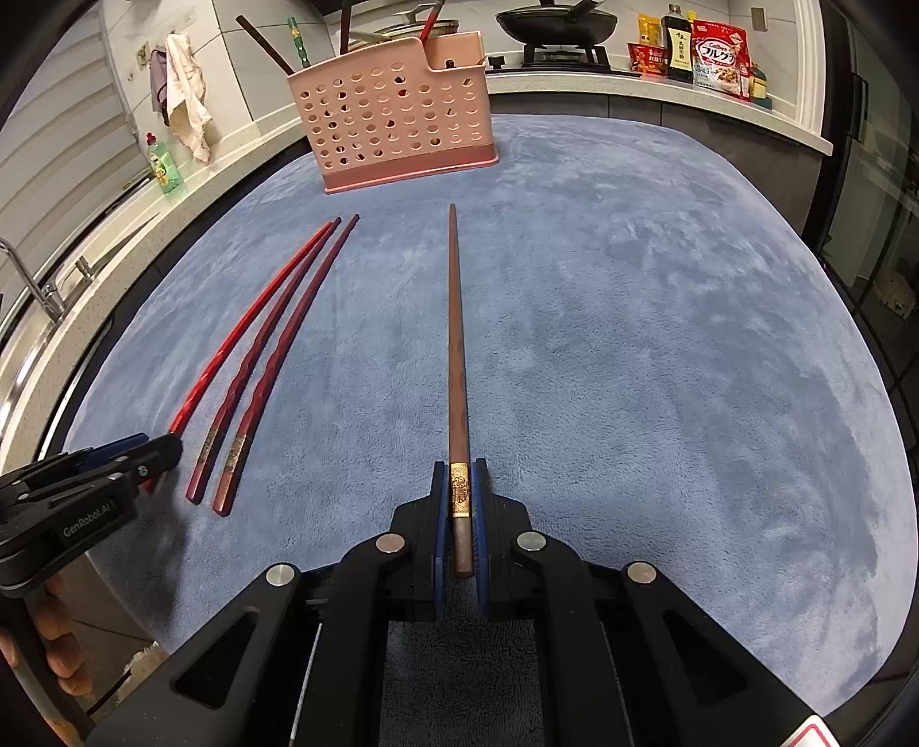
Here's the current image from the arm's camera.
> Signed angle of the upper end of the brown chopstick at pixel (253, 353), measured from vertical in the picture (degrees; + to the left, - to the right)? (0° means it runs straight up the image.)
-27
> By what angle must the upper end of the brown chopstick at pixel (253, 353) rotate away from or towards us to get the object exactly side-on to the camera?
Turn it towards us by 36 degrees.
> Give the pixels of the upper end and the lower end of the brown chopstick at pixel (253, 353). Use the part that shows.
(339, 216) and (193, 503)
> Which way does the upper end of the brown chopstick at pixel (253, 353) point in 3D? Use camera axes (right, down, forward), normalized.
x=0.10, y=-0.80, z=0.60
